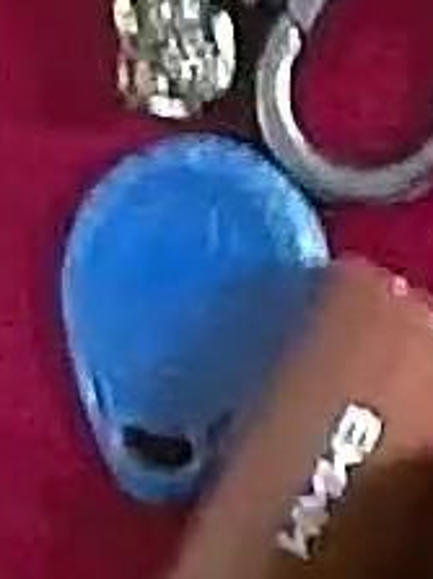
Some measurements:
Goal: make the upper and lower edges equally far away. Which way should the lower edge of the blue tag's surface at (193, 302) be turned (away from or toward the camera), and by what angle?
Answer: Turn it 1° away from the camera
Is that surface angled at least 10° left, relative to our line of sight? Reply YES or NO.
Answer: YES
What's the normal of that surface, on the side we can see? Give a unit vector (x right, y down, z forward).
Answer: [-0.39, -0.02, -0.92]
